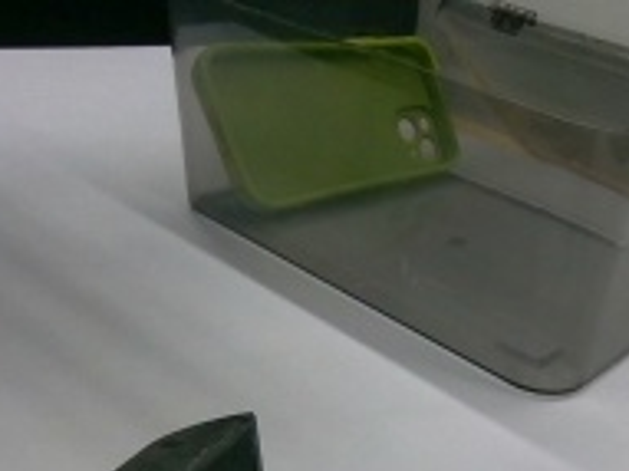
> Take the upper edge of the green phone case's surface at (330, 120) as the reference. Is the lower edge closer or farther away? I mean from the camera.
Farther away
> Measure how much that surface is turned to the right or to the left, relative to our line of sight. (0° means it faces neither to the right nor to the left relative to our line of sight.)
To the left by 49 degrees
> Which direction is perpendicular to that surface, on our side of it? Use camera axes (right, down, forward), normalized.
(-0.76, 0.24, -0.60)
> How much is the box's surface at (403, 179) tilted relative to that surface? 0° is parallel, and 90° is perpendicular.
1 degree
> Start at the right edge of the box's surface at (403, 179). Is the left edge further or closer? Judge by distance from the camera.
Further
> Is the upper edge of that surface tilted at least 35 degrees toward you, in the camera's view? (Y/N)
N
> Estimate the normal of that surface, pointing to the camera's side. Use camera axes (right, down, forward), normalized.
(-0.76, 0.25, -0.61)
